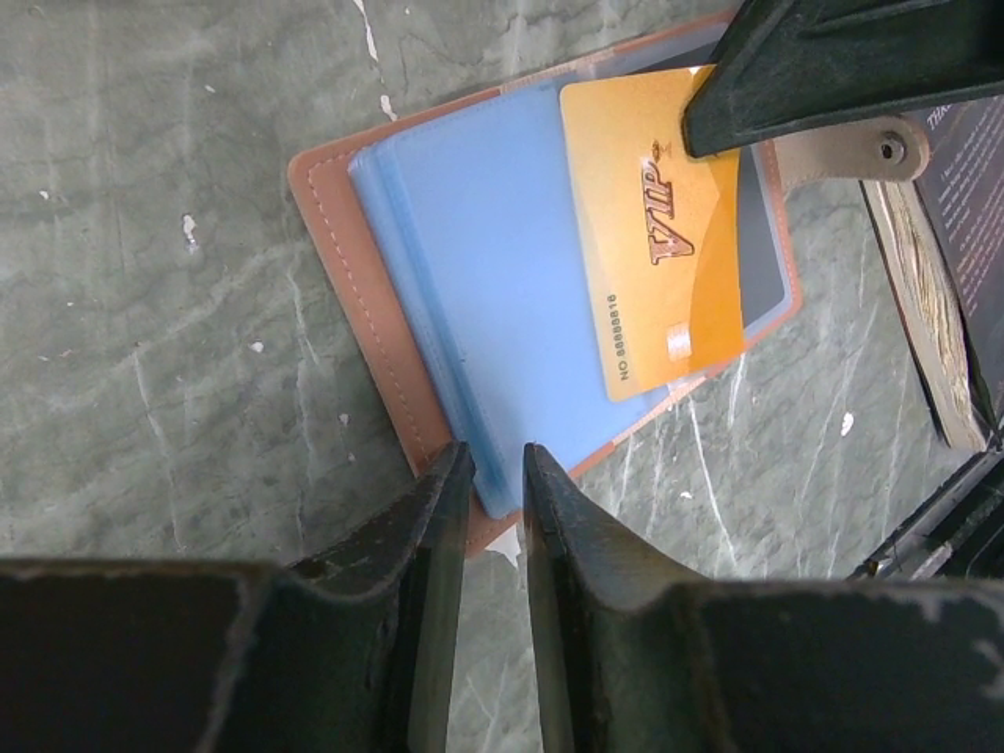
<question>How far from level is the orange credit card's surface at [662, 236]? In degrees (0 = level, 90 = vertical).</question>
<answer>4°</answer>
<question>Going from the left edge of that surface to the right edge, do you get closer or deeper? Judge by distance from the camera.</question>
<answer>deeper</answer>
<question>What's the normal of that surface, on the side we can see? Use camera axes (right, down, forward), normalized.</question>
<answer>x=0.51, y=0.16, z=-0.85</answer>
